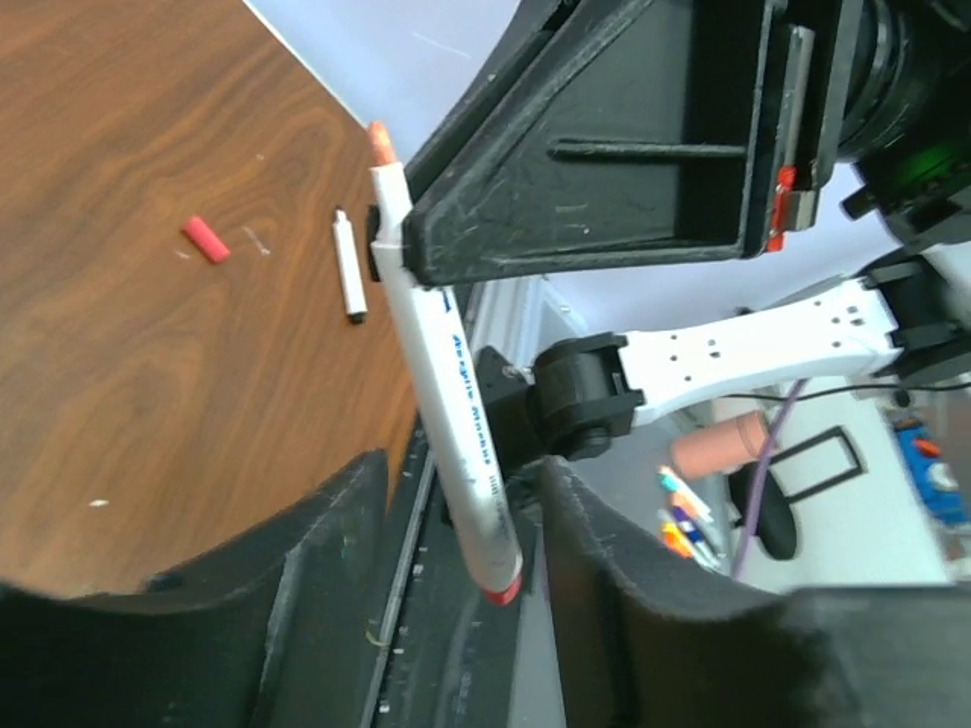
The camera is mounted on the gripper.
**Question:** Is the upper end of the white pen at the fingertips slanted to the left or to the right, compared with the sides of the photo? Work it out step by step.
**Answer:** Ends: upper (363, 126); lower (508, 602)
Result: Left.

